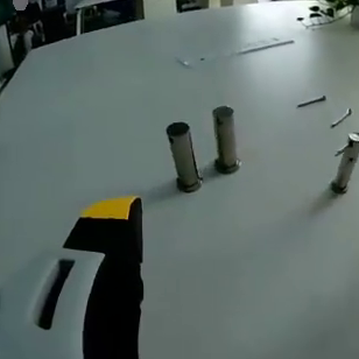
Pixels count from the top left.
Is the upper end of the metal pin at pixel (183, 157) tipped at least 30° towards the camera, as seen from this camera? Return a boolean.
True

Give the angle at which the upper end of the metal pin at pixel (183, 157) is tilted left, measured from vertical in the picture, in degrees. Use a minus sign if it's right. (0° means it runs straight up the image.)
12

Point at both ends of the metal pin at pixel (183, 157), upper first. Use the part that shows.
(176, 122) and (191, 191)

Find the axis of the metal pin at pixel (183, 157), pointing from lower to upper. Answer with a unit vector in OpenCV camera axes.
(-0.17, -0.70, -0.69)

